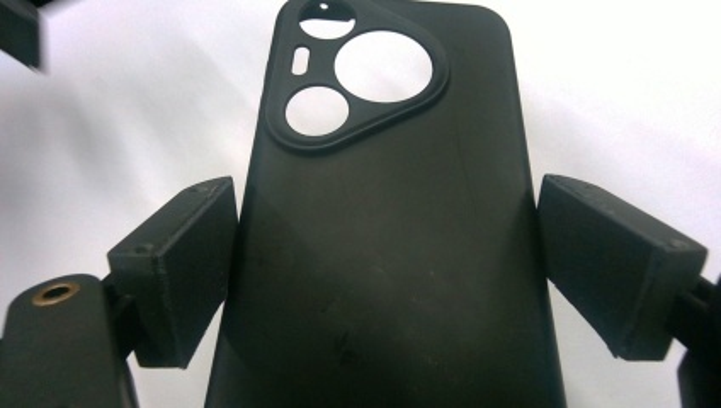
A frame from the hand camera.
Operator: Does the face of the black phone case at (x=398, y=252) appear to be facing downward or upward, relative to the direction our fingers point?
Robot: upward
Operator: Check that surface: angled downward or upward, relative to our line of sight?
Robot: upward
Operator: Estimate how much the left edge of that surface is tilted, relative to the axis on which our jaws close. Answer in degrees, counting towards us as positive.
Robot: 2
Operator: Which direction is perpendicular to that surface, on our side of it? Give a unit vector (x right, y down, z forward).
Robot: (0.04, -0.38, -0.92)
